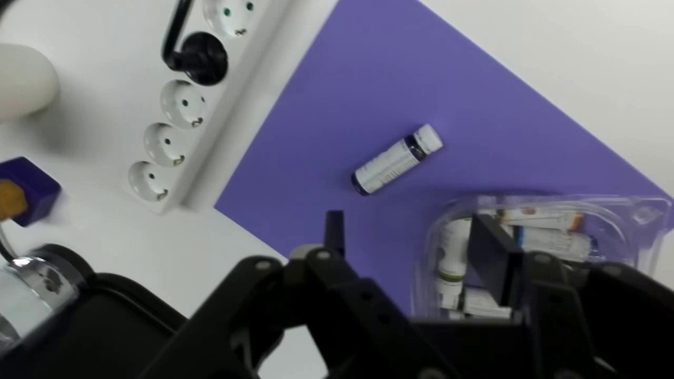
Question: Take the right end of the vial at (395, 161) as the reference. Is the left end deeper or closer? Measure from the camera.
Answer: deeper

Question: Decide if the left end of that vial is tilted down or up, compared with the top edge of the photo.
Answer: down

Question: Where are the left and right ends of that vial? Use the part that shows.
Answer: (355, 189) and (436, 132)

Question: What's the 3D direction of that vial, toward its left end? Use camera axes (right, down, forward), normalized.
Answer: x=-0.76, y=0.54, z=0.36

